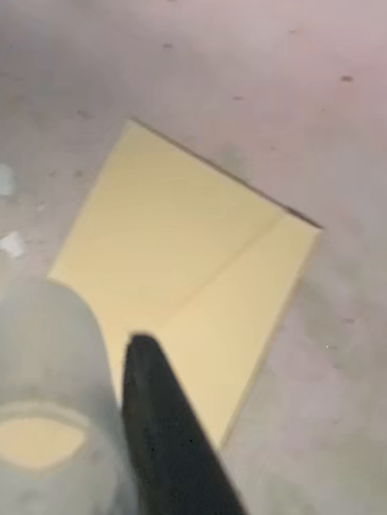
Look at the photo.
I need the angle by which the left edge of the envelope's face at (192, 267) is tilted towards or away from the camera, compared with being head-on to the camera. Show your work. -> Normal (right, down, forward): [-0.18, -0.08, -0.98]
Result: away by 11 degrees
